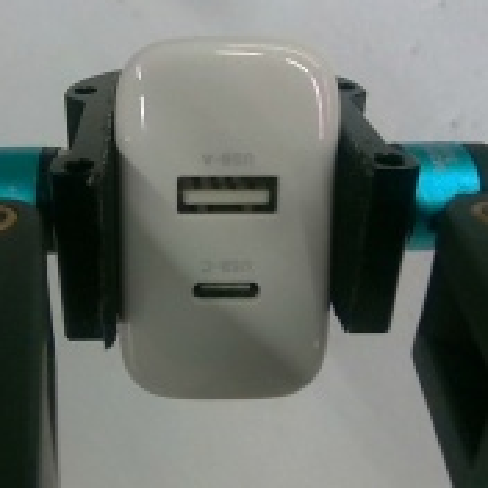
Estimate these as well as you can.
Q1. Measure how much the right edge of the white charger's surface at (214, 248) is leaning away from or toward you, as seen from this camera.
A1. 2° away.

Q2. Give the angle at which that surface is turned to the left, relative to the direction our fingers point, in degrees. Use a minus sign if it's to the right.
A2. 3

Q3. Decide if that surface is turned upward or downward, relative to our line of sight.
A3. Down.

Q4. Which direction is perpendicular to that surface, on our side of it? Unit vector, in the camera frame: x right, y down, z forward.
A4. (0.08, 0.32, -0.94)

